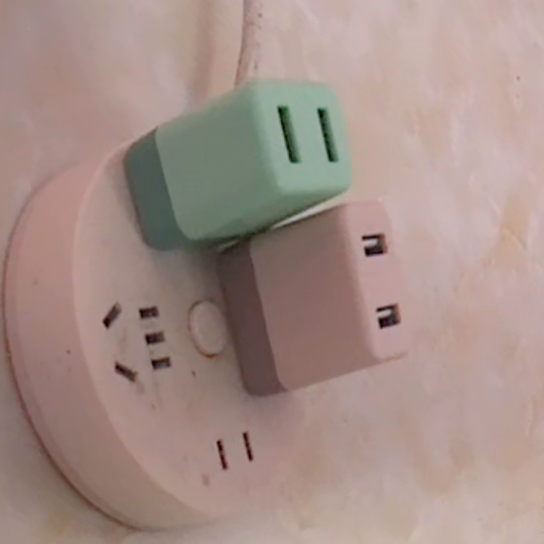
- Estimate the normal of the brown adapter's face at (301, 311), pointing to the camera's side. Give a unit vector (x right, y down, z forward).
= (-0.56, 0.12, -0.82)
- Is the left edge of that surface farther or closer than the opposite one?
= farther
